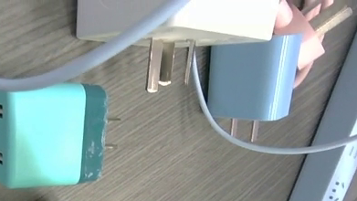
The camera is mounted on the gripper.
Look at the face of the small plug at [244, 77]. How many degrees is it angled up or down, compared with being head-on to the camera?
down by 8°

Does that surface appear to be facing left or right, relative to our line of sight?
left

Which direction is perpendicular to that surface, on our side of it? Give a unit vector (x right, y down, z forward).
(-0.60, 0.16, -0.78)

